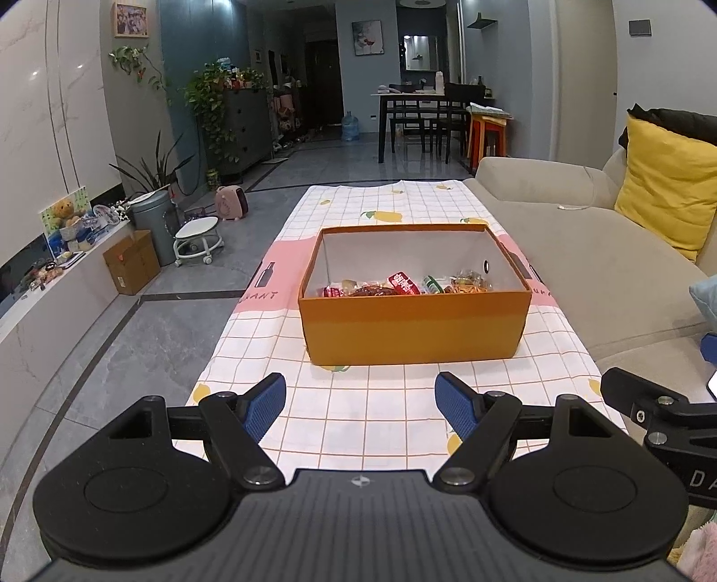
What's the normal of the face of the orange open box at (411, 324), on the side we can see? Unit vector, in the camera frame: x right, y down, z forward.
x=-0.04, y=0.55, z=-0.83

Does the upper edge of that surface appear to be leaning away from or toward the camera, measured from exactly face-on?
Toward the camera

